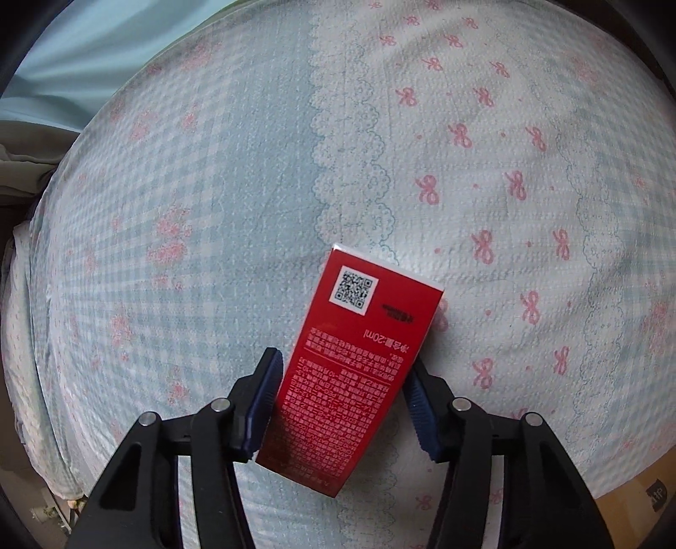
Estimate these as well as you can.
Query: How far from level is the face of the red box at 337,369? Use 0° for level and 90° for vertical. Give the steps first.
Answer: Normal (right, down, forward): (-0.18, -0.03, -0.98)
Up: (-0.23, -0.01, -0.97)
Result: 3 degrees
